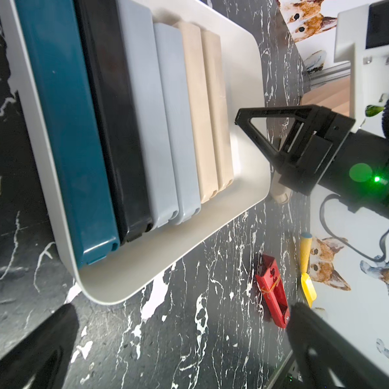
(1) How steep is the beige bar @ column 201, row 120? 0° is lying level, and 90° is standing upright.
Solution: 3 degrees
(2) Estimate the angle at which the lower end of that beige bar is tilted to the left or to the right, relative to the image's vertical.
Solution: 6 degrees to the right
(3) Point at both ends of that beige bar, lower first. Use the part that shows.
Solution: column 210, row 202 and column 189, row 19
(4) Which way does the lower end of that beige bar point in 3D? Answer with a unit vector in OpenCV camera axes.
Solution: (0.13, 0.96, 0.26)
